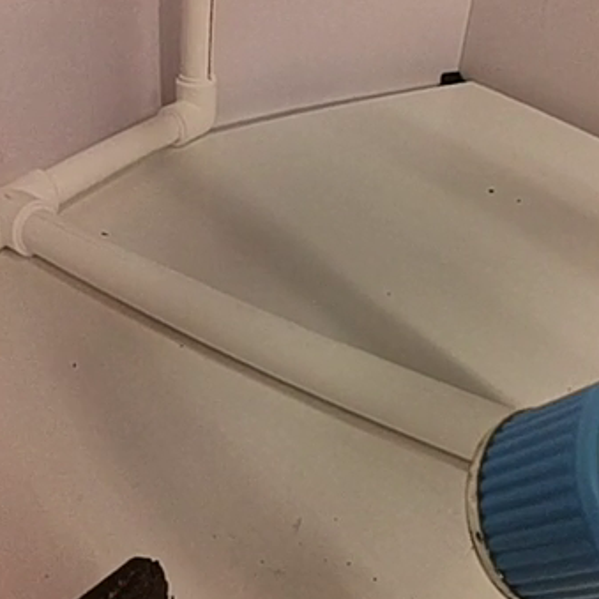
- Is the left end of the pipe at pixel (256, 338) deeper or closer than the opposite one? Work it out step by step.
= Ends: left (20, 221); right (498, 442)
Axis, right to left (right, down, forward): [-0.84, -0.34, 0.42]
Result: Deeper.
